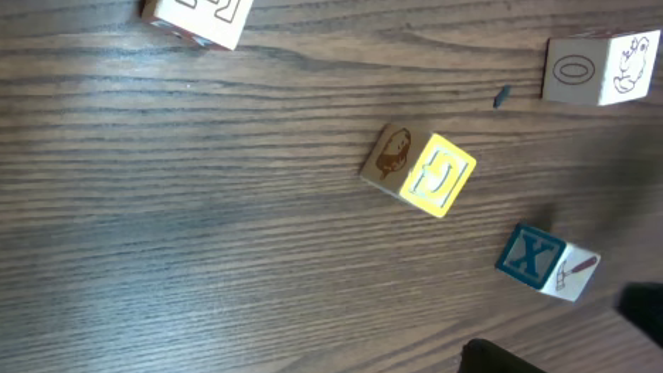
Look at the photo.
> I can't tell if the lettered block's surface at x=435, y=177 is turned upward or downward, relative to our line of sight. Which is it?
Down
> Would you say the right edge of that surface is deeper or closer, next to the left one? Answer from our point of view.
Deeper
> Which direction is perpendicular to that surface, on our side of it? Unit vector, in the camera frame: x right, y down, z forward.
[0.48, 0.30, -0.82]
